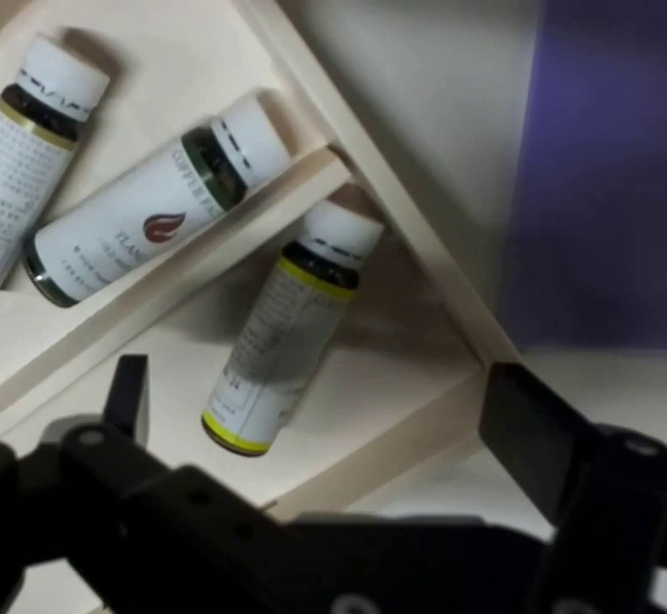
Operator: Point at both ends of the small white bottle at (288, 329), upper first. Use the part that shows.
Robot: (350, 207) and (226, 448)
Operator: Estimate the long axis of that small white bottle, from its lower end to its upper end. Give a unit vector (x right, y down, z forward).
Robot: x=0.45, y=-0.86, z=-0.25
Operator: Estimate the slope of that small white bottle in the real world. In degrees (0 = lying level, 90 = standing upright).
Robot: 1°
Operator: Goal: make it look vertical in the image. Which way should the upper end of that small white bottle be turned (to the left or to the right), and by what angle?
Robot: turn it 27° left
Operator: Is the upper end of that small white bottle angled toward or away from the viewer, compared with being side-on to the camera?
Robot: toward
